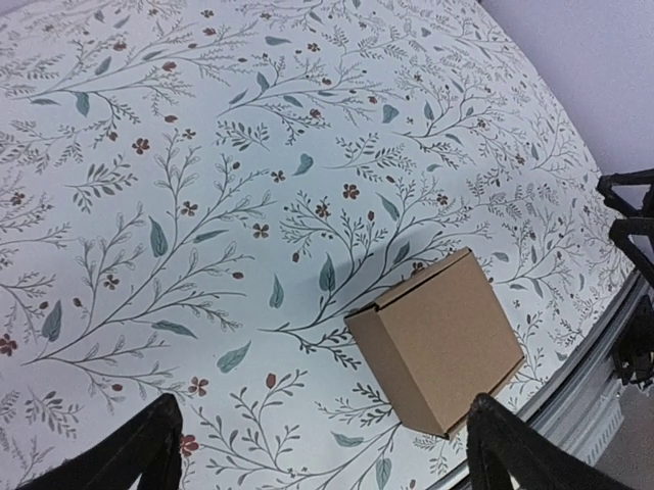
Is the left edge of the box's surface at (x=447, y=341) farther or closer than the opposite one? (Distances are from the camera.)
Closer
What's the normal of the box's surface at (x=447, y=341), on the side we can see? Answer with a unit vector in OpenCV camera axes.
x=0.28, y=-0.32, z=-0.90
